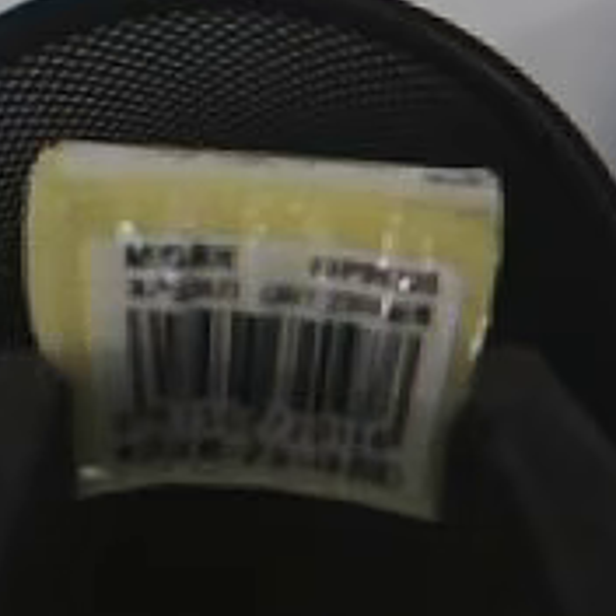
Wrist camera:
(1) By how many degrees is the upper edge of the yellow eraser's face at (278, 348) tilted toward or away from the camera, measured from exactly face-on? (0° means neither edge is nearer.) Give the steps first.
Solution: Normal (right, down, forward): [-0.05, 0.37, -0.93]
Result: toward by 23 degrees
